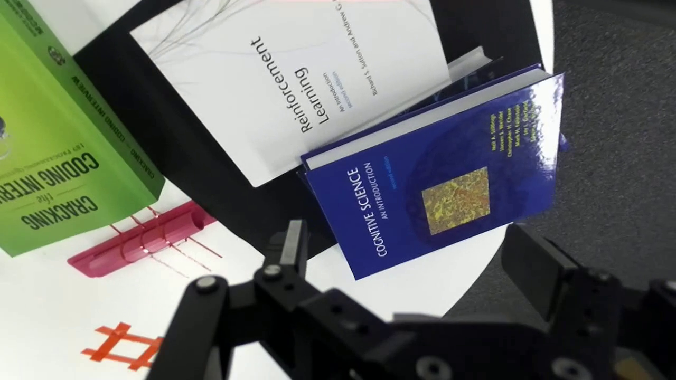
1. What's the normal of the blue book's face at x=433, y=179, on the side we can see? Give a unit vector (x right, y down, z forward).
[0.20, 0.58, -0.79]
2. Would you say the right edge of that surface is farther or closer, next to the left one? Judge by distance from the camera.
farther
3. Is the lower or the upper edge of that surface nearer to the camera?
upper
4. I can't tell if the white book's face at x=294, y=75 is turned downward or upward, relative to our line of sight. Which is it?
down
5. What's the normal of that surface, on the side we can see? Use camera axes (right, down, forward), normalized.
[0.19, 0.57, -0.80]
